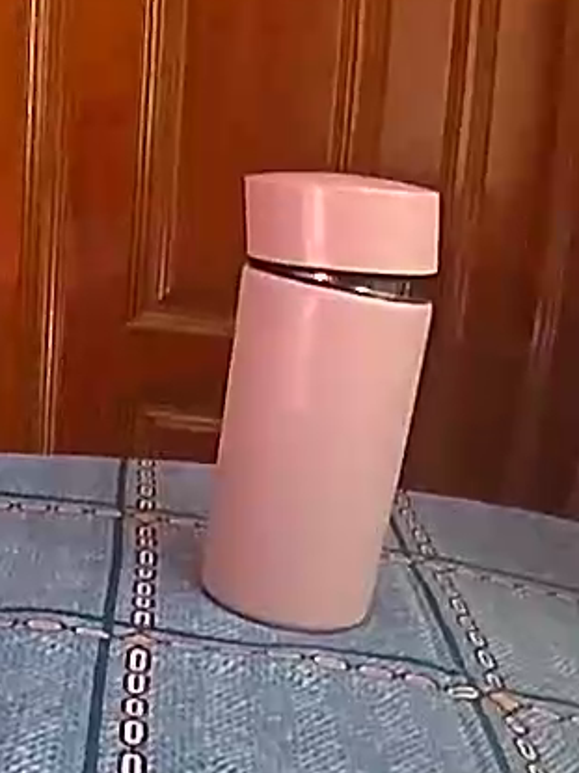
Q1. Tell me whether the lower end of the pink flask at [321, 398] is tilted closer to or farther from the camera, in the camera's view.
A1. Farther

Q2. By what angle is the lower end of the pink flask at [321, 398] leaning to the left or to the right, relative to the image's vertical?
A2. Left by 10°

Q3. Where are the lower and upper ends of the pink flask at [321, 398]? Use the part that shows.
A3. [277, 625] and [358, 174]

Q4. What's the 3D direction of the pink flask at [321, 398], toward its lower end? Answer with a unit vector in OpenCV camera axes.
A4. [-0.18, 0.96, 0.21]

